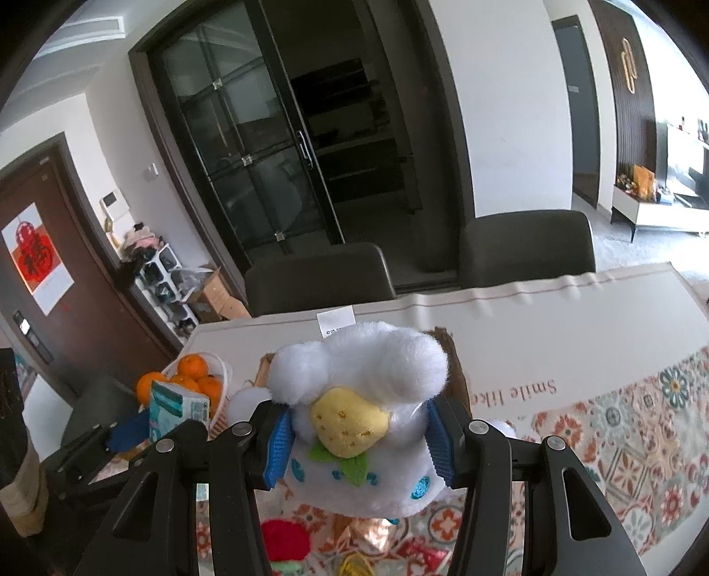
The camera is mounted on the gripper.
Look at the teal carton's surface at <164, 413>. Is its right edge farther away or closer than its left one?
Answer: closer
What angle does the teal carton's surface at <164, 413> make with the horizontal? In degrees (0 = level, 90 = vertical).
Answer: 32°
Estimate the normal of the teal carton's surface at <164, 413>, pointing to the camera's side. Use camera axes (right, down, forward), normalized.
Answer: [-0.40, -0.31, -0.86]
